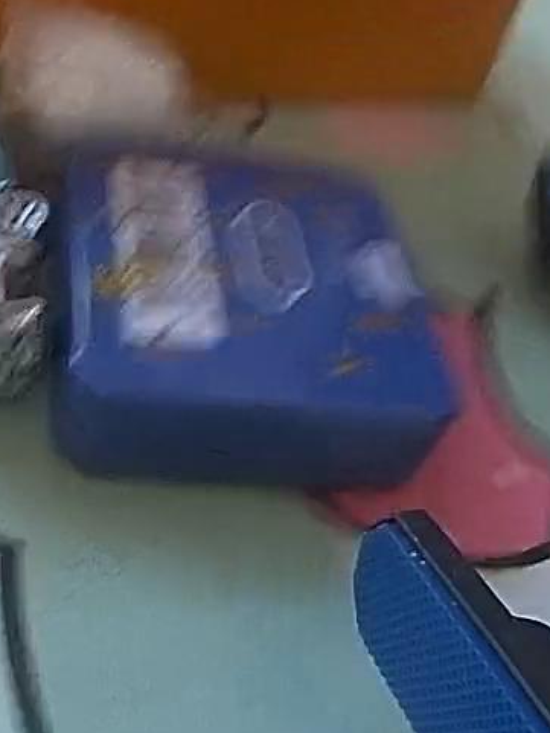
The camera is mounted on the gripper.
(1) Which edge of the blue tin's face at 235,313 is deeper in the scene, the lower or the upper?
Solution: the upper edge
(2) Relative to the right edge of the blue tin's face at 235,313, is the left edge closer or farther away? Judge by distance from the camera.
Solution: closer
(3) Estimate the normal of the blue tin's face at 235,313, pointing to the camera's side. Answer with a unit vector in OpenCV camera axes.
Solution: [0.36, -0.58, -0.73]
